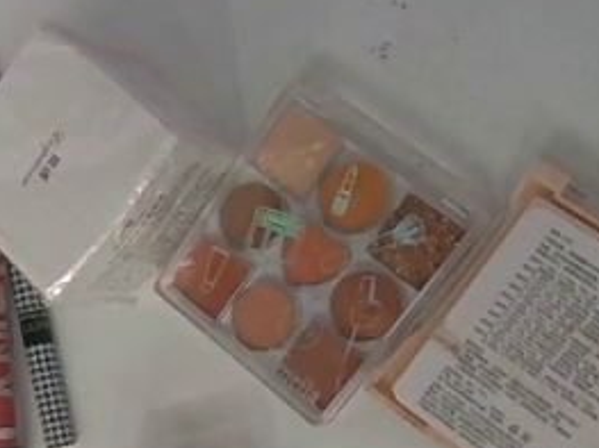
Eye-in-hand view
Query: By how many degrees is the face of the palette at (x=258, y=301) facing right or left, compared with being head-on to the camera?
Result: 22° left
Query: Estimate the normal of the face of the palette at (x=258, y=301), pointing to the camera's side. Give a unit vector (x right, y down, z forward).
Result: x=-0.34, y=-0.07, z=-0.94
